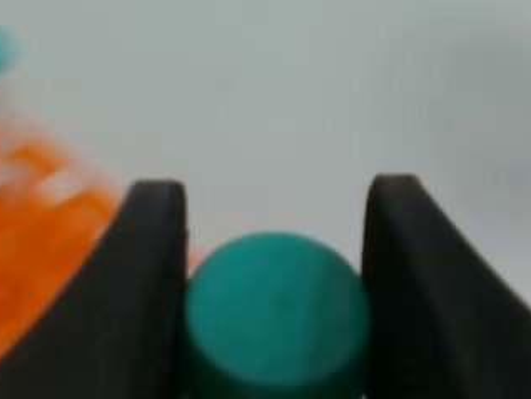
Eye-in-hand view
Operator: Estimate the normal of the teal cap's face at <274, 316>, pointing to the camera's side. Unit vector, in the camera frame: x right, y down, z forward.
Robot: [0.09, -0.73, -0.68]
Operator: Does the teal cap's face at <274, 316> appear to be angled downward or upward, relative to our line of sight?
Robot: upward
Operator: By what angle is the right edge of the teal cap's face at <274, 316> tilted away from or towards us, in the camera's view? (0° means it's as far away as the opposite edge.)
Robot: 7 degrees away from us
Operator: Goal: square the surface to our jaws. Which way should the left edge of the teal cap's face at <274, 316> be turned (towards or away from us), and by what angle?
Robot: turn it 5 degrees away from us
